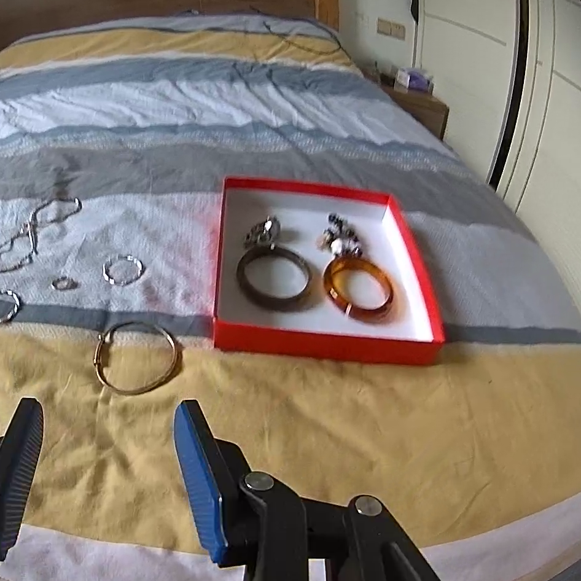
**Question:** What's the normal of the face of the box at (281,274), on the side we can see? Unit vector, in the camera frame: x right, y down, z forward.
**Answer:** x=0.18, y=-0.65, z=-0.74

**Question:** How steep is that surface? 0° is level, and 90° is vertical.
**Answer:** 4 degrees

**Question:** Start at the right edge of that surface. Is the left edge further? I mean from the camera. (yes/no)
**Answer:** no

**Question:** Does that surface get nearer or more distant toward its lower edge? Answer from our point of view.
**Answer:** nearer

